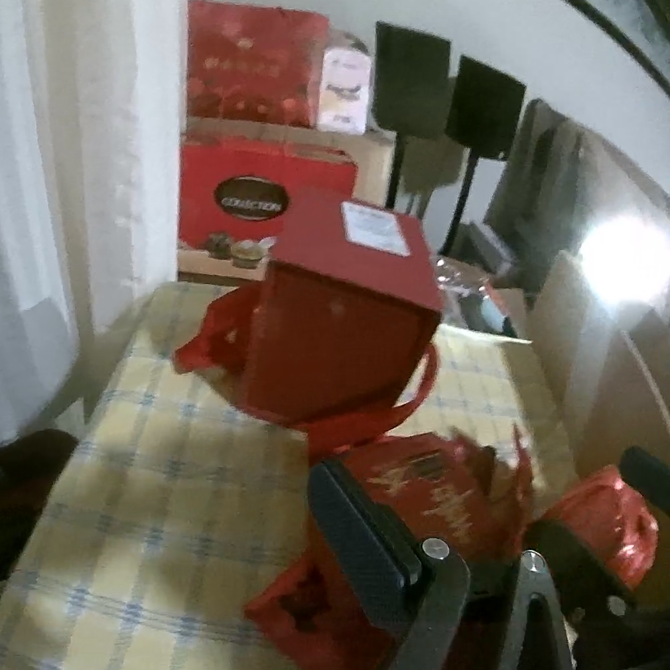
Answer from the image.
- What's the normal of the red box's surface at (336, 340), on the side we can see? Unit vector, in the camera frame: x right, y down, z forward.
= [-0.10, 0.59, -0.80]
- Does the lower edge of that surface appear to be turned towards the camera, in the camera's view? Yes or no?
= no
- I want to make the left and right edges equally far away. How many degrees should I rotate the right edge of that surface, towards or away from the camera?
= turn it 7° away from the camera
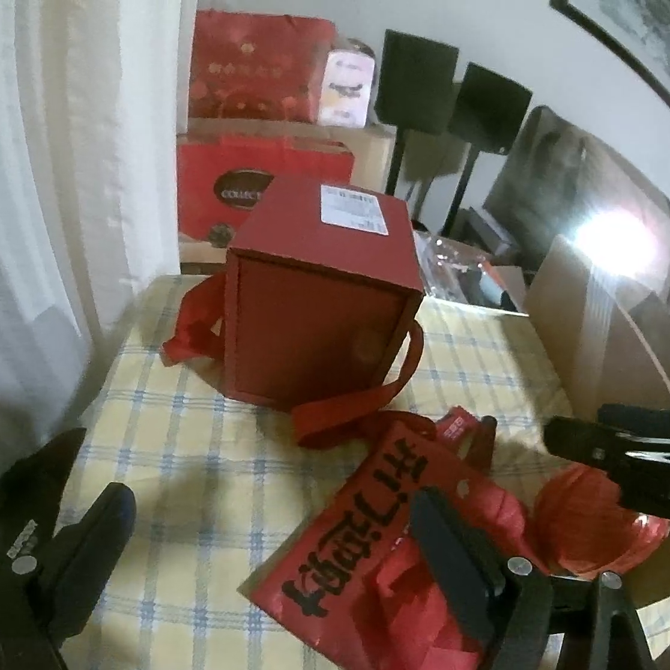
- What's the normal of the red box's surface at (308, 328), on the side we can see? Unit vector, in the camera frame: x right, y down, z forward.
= [-0.10, 0.65, -0.75]
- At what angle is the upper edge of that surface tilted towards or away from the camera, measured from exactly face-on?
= 40° towards the camera
